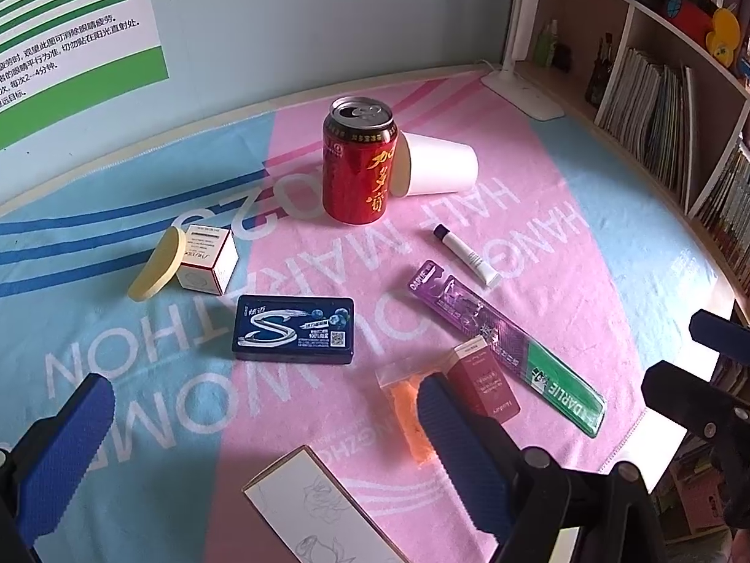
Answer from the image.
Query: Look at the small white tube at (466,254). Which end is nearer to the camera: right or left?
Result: The right end
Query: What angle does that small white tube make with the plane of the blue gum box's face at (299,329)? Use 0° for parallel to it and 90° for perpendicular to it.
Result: 3 degrees
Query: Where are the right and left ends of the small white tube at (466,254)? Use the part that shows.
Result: (496,283) and (435,226)
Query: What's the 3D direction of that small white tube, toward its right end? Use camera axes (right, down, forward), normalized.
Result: (0.69, 0.67, -0.27)
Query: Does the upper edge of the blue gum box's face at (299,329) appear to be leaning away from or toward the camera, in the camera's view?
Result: Away from the camera
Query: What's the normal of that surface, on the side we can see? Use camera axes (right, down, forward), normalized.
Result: (0.14, -0.55, -0.82)
